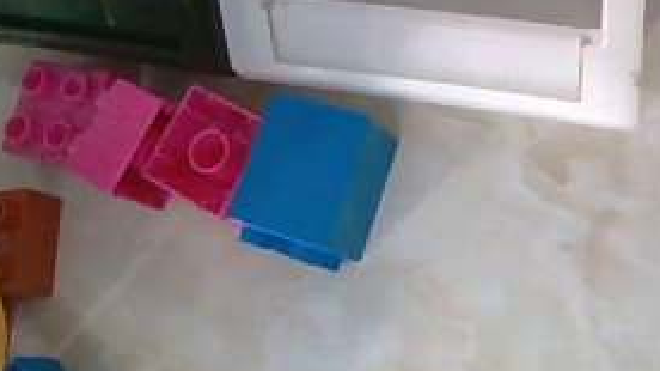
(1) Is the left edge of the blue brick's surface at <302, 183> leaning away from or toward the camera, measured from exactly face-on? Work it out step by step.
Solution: Normal (right, down, forward): x=-0.33, y=-0.19, z=-0.92
Result: away
